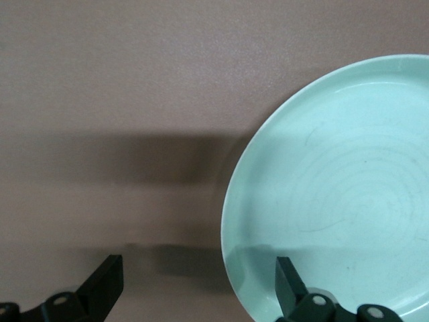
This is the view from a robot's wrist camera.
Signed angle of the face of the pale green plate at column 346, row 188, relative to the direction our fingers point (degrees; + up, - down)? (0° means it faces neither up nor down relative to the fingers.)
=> -7
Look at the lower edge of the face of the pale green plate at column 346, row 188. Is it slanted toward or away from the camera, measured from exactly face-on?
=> Away.
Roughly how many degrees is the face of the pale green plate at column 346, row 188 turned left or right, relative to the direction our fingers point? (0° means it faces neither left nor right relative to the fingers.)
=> 2 degrees right.
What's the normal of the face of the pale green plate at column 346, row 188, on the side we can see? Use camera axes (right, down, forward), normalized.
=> (0.03, 0.19, -0.98)
